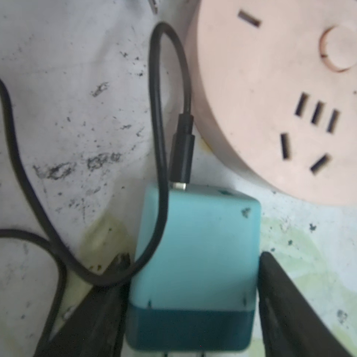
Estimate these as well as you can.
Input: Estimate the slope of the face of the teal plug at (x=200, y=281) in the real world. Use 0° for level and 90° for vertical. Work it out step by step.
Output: Normal (right, down, forward): (0.05, 0.06, -1.00)
Up: (0.11, 0.14, -0.98)
Result: 6 degrees
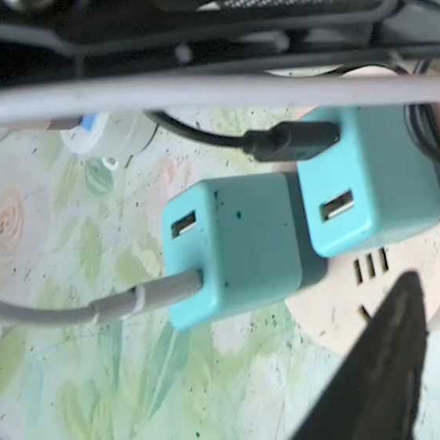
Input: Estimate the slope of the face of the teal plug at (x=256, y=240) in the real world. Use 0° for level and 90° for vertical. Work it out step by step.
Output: Normal (right, down, forward): (0.49, -0.23, -0.84)
Up: (-0.82, 0.03, -0.58)
Result: 85 degrees
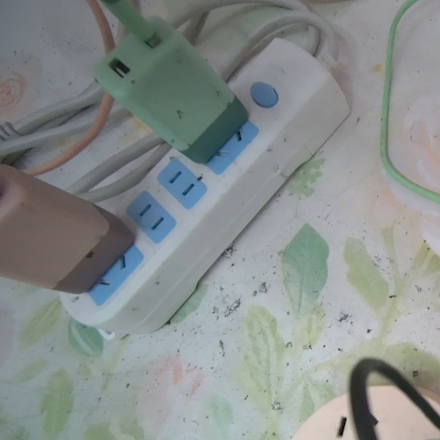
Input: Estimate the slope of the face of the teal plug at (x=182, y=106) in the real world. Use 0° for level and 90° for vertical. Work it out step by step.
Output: Normal (right, down, forward): (0.44, 0.47, -0.76)
Up: (-0.63, -0.40, -0.66)
Result: 88 degrees
